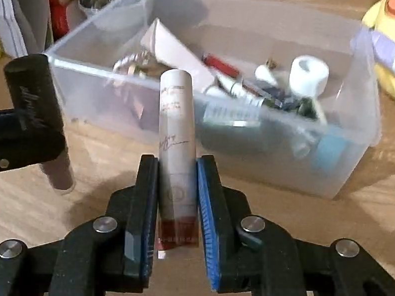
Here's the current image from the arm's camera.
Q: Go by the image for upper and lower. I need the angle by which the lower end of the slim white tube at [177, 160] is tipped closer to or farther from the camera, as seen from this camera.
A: 20 degrees closer to the camera
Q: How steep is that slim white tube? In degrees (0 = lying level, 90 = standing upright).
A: 19 degrees
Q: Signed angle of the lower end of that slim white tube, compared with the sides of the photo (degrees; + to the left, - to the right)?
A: -1
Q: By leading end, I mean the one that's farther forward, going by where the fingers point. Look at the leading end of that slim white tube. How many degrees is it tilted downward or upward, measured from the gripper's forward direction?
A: 44 degrees upward
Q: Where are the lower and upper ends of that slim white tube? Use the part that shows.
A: [178, 250] and [176, 69]
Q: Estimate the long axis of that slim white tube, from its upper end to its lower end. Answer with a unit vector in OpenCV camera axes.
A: (0.04, 0.94, -0.35)
